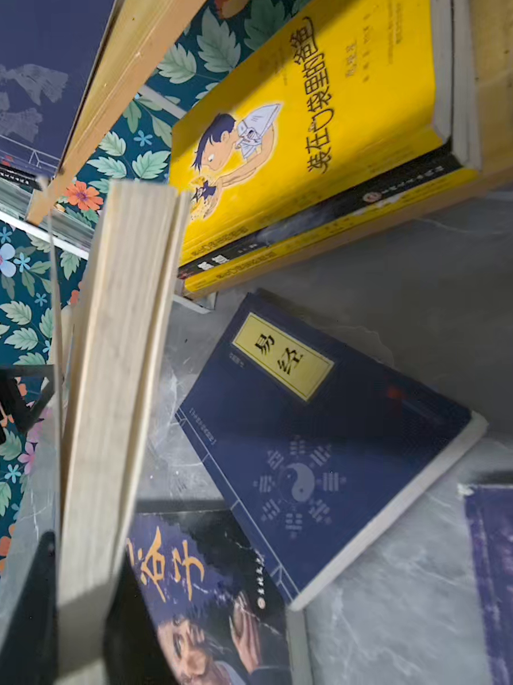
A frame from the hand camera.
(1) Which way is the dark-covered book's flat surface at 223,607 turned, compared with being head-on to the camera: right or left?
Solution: Left
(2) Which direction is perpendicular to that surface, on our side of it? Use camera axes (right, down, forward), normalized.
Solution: (-0.66, -0.32, -0.68)
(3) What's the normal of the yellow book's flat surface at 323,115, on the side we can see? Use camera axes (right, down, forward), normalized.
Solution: (-0.67, -0.25, -0.70)
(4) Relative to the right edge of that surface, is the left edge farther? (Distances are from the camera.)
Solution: Yes
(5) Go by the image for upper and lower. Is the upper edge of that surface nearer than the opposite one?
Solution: No
